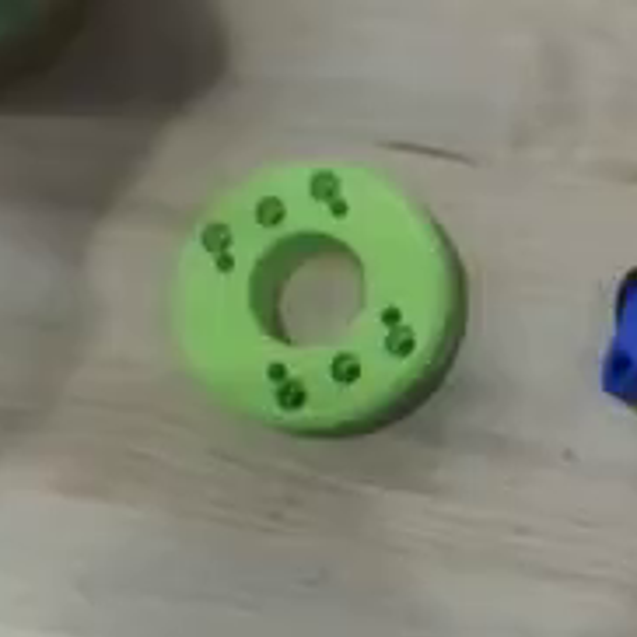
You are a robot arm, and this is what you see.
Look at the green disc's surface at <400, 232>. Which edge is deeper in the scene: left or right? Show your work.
Normal (right, down, forward): [-0.33, -0.29, -0.90]
Result: left
